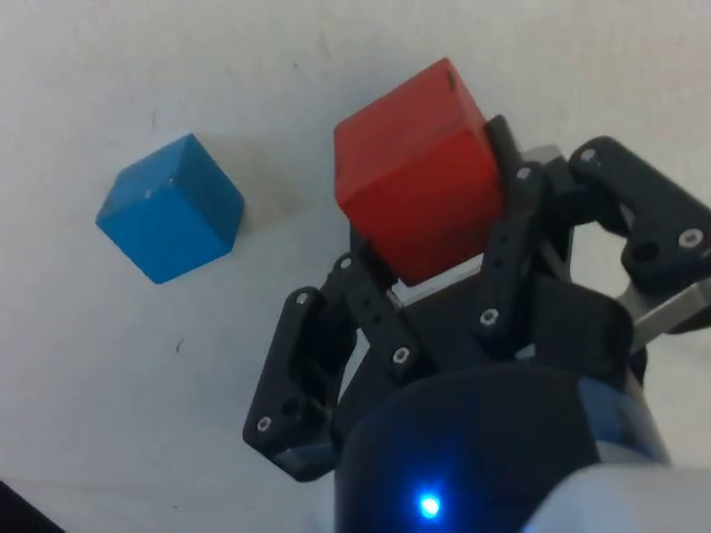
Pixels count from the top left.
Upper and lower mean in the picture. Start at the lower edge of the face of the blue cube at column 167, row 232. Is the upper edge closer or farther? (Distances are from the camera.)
closer

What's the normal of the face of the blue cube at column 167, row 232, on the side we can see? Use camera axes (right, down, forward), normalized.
(-0.01, 0.64, -0.77)

